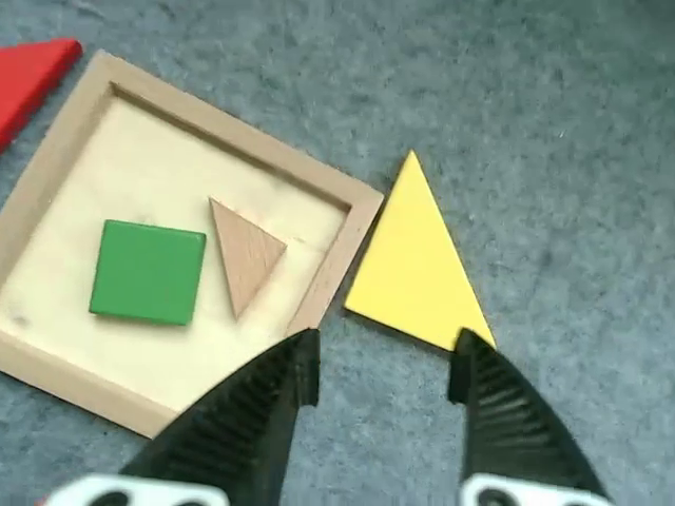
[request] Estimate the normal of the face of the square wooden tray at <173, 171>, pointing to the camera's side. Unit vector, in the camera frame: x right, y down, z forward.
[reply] (0.07, -0.05, -1.00)
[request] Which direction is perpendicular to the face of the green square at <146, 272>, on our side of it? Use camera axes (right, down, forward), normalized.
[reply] (0.11, -0.03, -0.99)
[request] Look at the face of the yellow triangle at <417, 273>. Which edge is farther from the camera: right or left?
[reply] The right edge
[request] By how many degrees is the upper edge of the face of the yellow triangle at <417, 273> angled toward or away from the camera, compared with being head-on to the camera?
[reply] Away from the camera by 1 degree
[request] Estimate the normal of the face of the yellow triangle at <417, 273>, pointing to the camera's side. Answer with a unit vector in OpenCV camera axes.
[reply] (0.07, -0.05, -1.00)
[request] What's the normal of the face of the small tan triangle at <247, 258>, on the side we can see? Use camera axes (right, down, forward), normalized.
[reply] (0.11, -0.03, -0.99)
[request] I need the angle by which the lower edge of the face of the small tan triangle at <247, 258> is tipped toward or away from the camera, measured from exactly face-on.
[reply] Toward the camera by 1 degree
